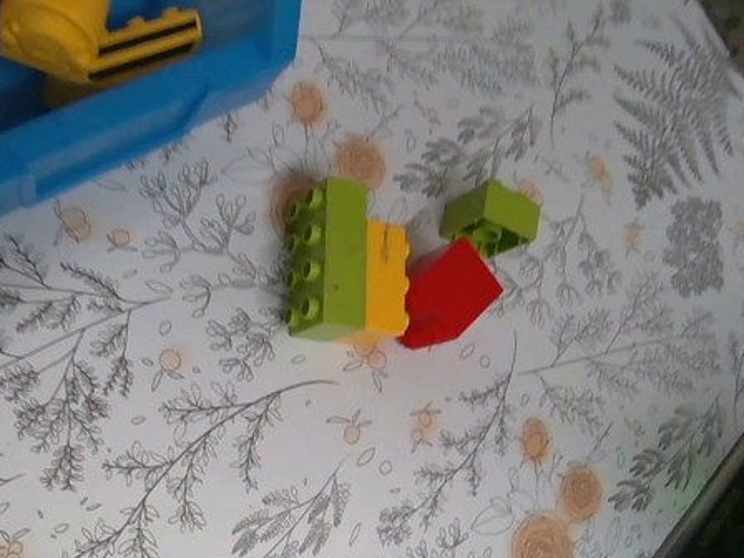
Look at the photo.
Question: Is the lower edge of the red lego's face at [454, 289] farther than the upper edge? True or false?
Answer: false

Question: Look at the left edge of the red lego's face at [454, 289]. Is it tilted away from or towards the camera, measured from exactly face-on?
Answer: towards

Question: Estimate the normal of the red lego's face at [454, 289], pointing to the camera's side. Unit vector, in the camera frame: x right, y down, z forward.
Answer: x=0.49, y=-0.25, z=-0.84

